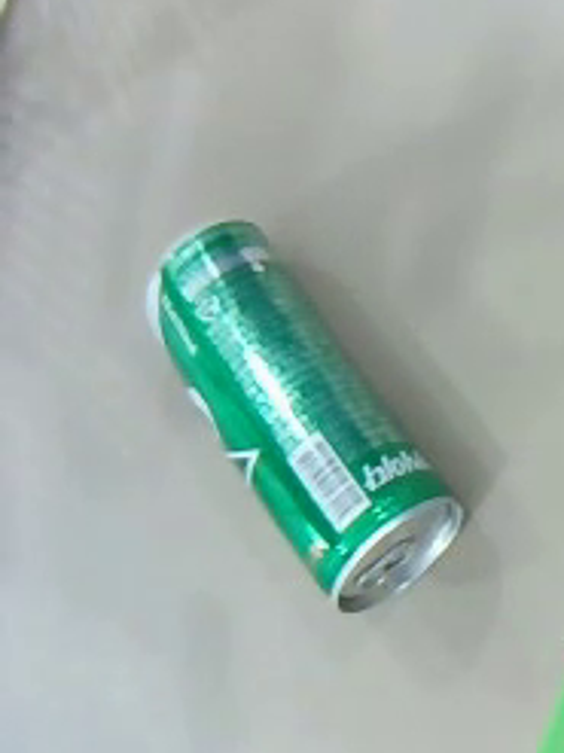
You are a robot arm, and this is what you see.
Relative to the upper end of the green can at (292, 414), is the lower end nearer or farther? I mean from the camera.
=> nearer
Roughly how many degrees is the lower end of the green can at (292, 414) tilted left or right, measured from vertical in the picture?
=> 34 degrees right
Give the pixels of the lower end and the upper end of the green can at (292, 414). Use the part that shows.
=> (412, 583) and (183, 237)
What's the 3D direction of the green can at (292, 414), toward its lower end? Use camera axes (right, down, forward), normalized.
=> (0.50, 0.71, -0.49)
